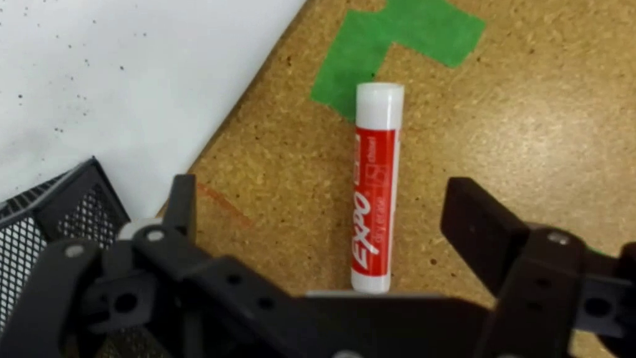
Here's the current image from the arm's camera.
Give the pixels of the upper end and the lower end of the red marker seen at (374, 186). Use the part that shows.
(380, 82) and (369, 293)
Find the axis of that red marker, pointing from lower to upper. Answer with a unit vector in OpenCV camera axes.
(0.03, -0.95, -0.32)
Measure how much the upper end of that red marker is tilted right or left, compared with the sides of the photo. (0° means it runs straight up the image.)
3 deg right
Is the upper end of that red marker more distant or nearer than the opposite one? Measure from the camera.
nearer
